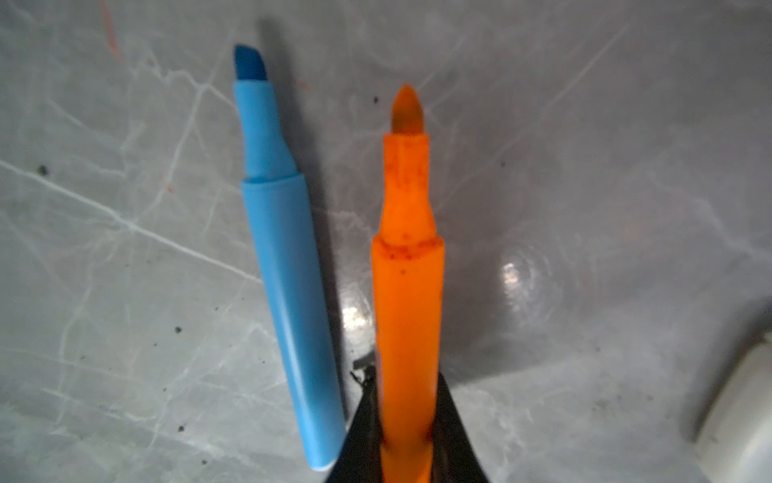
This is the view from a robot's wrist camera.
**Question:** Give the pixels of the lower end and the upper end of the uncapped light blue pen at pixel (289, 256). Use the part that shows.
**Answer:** (333, 465) and (246, 45)

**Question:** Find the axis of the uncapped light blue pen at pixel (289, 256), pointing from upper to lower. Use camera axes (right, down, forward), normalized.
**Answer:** (0.09, 0.93, 0.35)

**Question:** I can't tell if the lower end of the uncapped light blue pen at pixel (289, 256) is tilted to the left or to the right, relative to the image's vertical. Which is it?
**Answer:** right

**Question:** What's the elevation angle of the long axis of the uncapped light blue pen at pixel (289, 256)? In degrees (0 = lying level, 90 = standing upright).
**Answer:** 2 degrees

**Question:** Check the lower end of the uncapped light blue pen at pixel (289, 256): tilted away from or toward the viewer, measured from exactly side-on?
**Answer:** away

